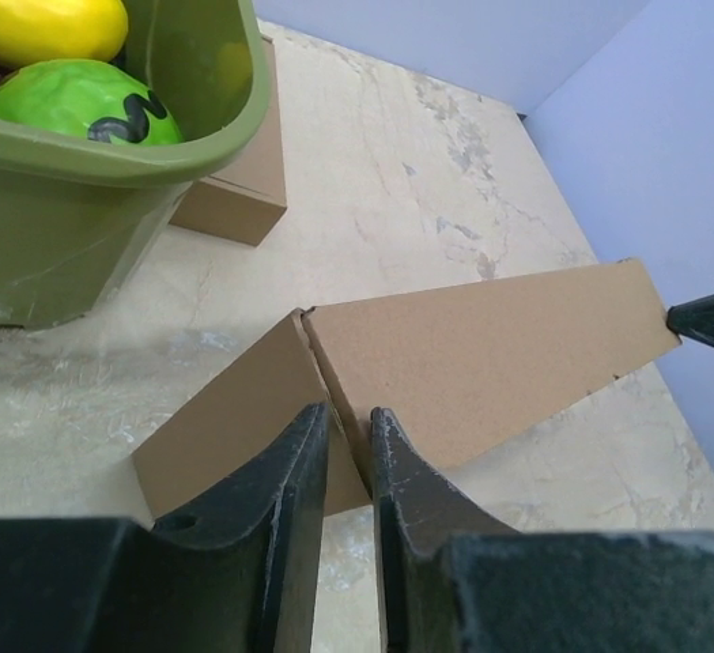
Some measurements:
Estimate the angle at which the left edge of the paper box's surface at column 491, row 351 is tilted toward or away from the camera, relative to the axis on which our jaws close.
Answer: Toward by 34°
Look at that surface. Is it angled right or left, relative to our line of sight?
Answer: Right
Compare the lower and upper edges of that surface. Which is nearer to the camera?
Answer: Lower
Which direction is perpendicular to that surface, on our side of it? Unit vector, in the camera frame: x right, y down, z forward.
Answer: x=0.55, y=-0.42, z=-0.72
